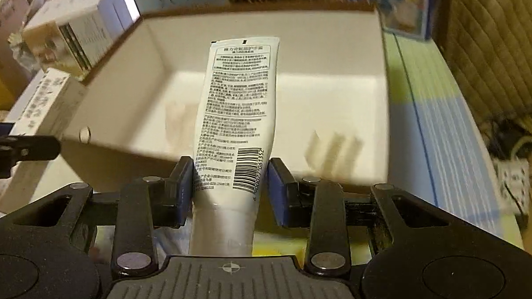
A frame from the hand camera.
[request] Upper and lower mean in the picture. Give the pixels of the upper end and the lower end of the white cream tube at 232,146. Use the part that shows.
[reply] 246,33 and 217,258
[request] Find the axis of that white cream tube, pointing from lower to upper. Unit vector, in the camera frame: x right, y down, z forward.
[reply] x=0.07, y=-0.91, z=0.41
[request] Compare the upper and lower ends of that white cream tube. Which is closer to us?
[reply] the lower end
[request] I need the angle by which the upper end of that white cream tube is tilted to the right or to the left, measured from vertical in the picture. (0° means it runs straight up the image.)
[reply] to the right by 7°
